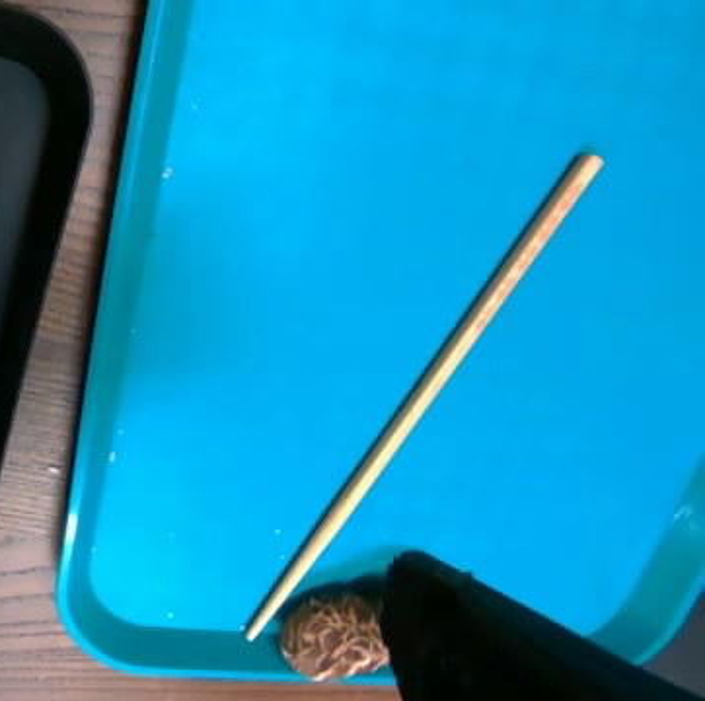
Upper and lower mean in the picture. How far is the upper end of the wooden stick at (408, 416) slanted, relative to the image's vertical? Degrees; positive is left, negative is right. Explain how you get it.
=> Ends: upper (594, 155); lower (248, 639)
Result: -36
